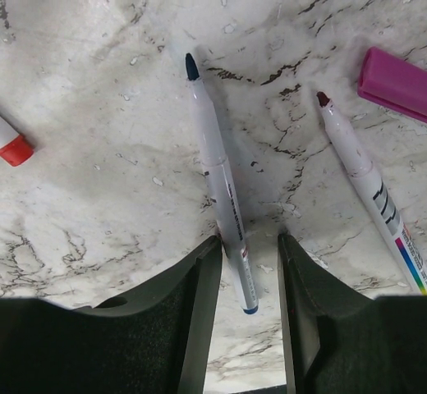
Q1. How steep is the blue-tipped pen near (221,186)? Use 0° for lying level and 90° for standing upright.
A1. 3°.

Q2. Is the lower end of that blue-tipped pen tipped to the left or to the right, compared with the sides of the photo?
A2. Right.

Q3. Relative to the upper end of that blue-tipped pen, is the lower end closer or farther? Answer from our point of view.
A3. Farther.

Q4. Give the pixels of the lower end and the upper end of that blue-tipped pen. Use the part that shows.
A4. (252,313) and (188,52)

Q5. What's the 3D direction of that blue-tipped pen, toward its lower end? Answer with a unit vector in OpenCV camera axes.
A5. (0.21, 0.79, 0.58)

